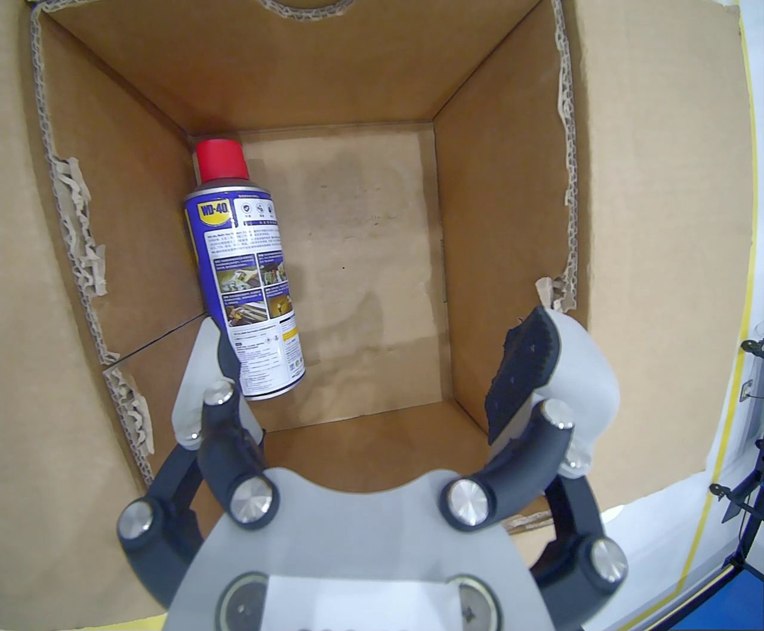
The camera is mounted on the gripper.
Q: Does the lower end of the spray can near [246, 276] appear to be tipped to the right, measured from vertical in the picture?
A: Yes.
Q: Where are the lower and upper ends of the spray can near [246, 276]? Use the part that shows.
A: [279, 395] and [210, 139]
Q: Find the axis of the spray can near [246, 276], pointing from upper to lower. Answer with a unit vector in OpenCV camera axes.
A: [0.17, 0.95, 0.25]
